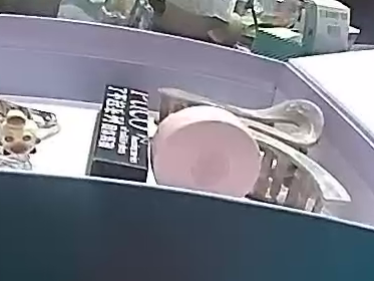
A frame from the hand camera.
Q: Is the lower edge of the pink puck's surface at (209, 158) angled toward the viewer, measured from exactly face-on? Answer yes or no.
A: No.
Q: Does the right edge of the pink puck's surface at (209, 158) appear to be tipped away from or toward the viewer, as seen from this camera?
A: Away from the viewer.
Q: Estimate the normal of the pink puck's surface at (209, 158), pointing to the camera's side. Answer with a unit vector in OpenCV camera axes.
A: [0.21, 0.36, -0.91]
